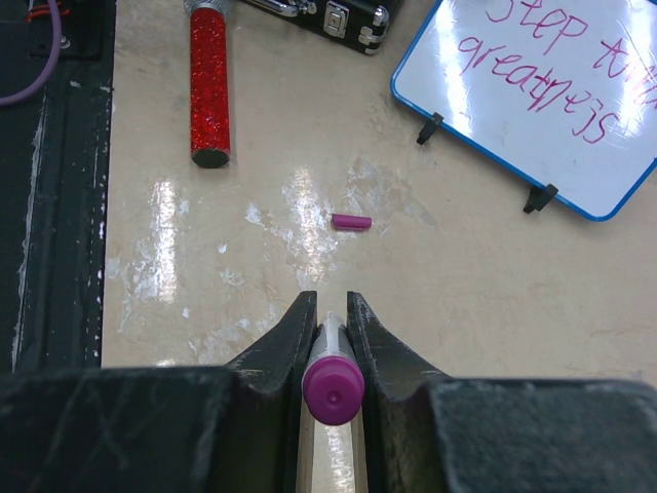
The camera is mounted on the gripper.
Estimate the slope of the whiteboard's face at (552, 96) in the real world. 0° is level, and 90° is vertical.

39°

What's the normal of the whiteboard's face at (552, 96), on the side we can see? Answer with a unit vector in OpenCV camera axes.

x=-0.23, y=0.18, z=-0.96

